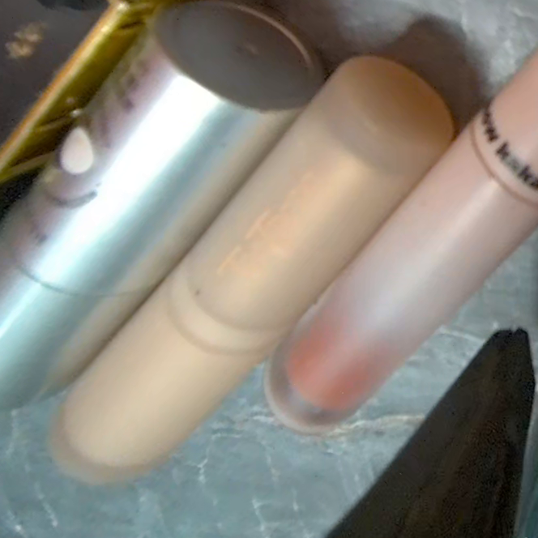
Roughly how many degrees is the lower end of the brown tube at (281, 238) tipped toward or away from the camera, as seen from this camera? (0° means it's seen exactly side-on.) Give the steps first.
Ends: lower (78, 479); upper (417, 76)
Axis, upper to lower (right, down, forward): x=-0.43, y=0.57, z=0.70
Result: 47° away
